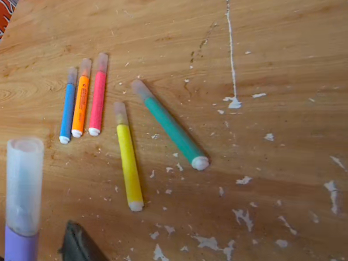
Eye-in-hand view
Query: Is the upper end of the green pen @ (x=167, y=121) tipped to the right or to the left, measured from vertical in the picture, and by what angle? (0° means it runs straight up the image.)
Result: 39 degrees left
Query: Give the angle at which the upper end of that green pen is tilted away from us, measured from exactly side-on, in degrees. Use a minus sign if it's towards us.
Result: 38
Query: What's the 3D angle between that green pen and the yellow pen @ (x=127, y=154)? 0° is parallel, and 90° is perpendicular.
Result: 19 degrees
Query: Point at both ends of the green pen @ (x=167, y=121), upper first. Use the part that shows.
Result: (x=134, y=80) and (x=205, y=168)
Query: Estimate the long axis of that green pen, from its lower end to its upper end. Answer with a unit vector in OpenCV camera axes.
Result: (-0.47, -0.66, 0.59)
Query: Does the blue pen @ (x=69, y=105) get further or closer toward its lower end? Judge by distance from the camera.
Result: closer
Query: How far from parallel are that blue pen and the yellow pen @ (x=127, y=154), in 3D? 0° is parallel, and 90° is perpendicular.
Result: 9 degrees
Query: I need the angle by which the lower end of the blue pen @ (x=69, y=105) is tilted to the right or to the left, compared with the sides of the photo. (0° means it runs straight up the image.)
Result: 7 degrees left
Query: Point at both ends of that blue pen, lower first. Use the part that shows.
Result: (x=64, y=143) and (x=74, y=67)
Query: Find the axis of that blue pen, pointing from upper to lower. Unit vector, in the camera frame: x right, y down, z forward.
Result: (0.04, 0.86, -0.51)
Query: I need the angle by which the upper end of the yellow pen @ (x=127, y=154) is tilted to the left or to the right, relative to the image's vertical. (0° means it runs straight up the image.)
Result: 9 degrees left
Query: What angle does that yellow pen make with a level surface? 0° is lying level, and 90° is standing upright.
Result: 1 degree
